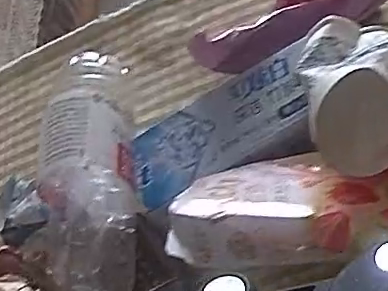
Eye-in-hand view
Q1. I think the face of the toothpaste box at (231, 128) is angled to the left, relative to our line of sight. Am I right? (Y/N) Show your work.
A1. Normal (right, down, forward): (-0.48, -0.40, -0.78)
Result: Y

